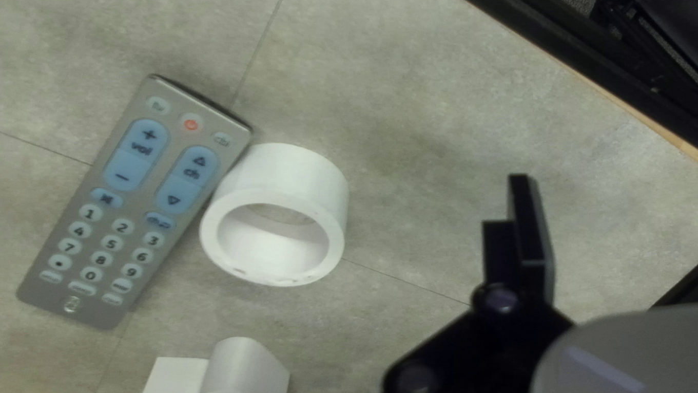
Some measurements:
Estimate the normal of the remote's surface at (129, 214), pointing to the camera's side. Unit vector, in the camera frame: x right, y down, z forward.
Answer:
x=-0.03, y=0.56, z=-0.83
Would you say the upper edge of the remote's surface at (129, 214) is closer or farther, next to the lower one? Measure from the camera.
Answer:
Closer.
